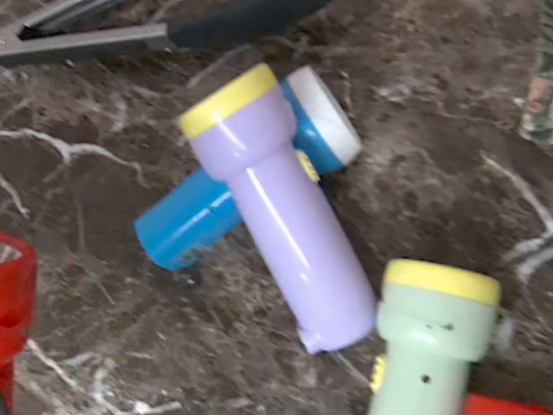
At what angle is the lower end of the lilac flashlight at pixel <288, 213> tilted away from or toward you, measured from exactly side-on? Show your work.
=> Ends: lower <358, 340>; upper <220, 88>
Axis, upper to lower (right, down, forward): x=0.49, y=0.85, z=0.19
Result: 12 degrees away
